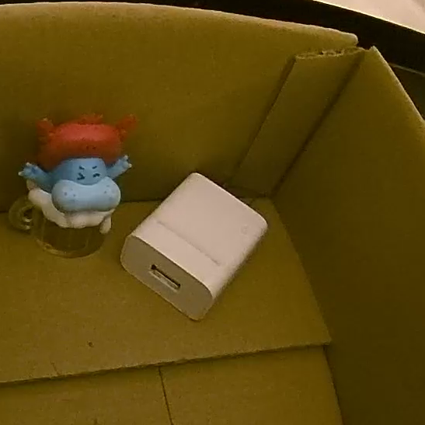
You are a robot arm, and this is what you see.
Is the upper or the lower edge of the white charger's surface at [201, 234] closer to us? the lower edge
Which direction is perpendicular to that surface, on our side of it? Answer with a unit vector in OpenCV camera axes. x=0.35, y=-0.57, z=-0.74
